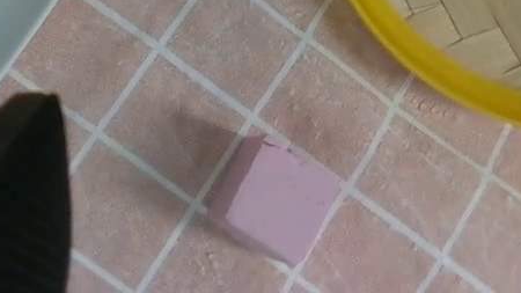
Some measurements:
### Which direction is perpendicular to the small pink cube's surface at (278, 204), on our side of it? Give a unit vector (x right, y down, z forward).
[0.25, -0.03, -0.97]

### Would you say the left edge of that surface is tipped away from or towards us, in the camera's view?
towards us

